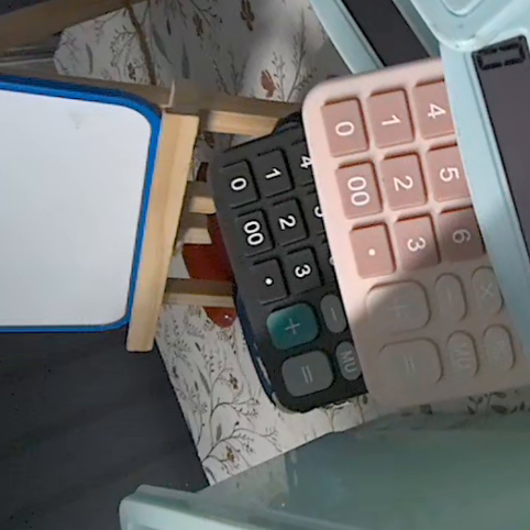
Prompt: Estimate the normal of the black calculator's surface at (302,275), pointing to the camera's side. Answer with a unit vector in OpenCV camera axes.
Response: x=-0.43, y=0.13, z=-0.89

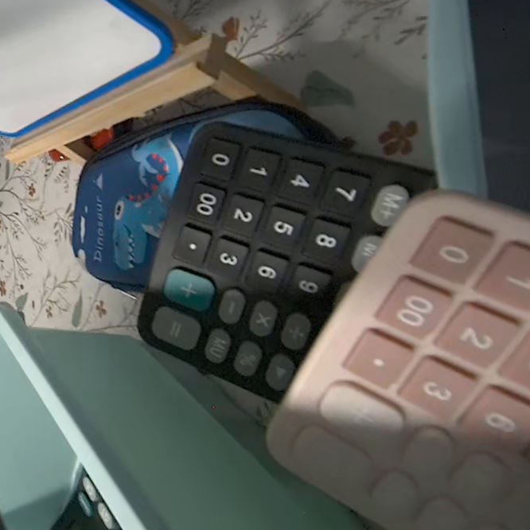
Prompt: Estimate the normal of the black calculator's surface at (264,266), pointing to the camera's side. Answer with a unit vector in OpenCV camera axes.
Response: x=-0.05, y=0.25, z=-0.97

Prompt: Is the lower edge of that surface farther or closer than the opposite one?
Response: farther

